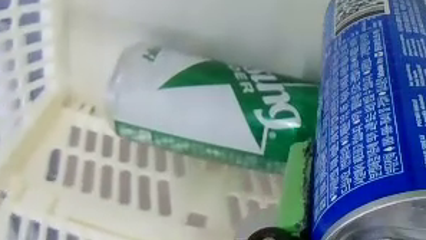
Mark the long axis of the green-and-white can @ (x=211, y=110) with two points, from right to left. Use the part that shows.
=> (x=314, y=133) and (x=109, y=84)
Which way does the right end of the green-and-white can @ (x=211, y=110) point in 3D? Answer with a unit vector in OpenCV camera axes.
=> (0.96, 0.22, -0.15)
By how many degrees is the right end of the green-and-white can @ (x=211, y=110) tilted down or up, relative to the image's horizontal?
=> 14° down.
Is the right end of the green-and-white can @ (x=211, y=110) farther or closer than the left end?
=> Closer.
